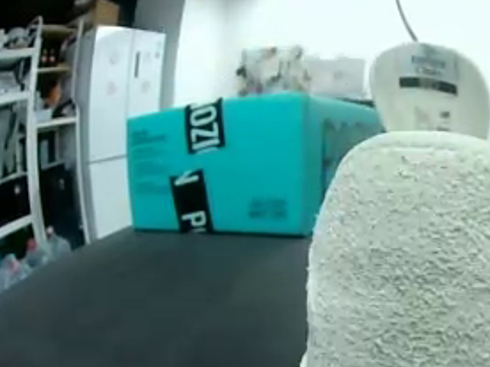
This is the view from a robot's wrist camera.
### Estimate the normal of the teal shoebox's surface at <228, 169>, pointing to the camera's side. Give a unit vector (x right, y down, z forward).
x=-0.51, y=0.15, z=-0.85

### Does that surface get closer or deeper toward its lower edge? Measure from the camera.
Deeper

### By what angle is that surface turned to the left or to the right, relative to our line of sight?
34 deg left

